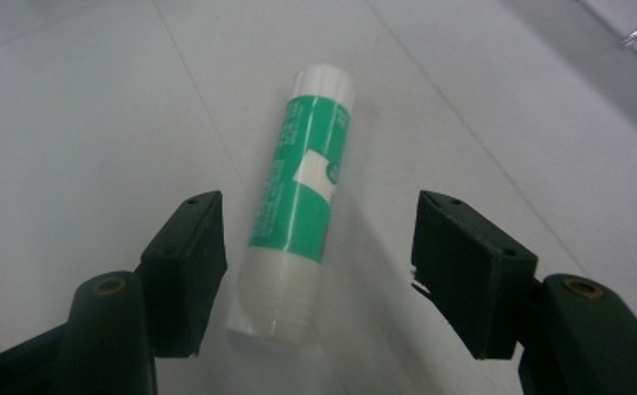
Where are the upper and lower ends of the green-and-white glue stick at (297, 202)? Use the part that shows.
(330, 66) and (264, 338)
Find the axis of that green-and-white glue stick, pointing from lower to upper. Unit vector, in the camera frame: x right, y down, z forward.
[0.20, -0.92, 0.35]
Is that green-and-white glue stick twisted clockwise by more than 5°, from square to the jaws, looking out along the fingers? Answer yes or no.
Yes
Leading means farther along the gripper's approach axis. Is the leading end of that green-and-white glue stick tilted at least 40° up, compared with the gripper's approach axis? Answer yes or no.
Yes
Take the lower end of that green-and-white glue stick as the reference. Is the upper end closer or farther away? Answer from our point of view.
Farther away
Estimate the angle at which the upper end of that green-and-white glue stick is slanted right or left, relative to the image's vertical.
14° right
